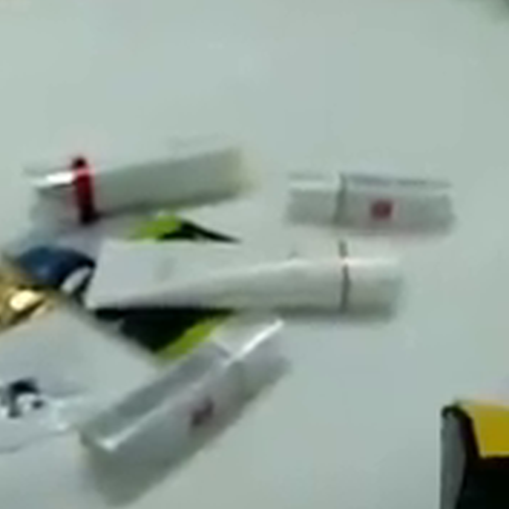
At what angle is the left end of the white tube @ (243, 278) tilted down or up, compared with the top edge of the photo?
Up by 2 deg

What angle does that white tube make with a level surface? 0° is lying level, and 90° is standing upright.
3 deg

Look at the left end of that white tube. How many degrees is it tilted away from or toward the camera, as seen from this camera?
Away from the camera by 4 deg

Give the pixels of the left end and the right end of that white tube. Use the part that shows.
(89, 269) and (398, 282)

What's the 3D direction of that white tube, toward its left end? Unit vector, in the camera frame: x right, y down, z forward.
[-1.00, -0.04, 0.05]

